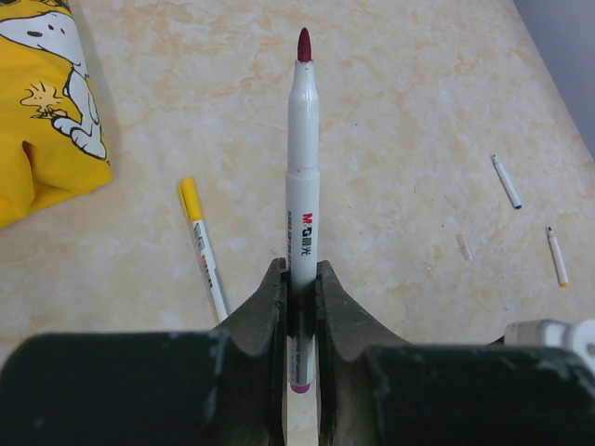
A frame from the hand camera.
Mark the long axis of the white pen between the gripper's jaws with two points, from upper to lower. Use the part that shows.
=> [305, 28] and [301, 392]
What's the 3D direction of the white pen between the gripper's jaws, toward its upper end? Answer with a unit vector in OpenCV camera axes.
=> (0.00, -0.87, -0.49)
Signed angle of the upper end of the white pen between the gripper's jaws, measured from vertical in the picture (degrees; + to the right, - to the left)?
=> 1
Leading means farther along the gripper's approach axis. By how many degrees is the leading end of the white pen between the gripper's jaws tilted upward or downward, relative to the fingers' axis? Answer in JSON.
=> {"direction": "up", "degrees": 70}
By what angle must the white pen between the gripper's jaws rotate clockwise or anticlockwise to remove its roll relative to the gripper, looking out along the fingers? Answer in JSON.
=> {"turn": "anticlockwise", "degrees": 1}
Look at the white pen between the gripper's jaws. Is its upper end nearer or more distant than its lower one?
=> nearer
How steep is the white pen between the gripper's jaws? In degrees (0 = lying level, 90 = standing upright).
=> 43°
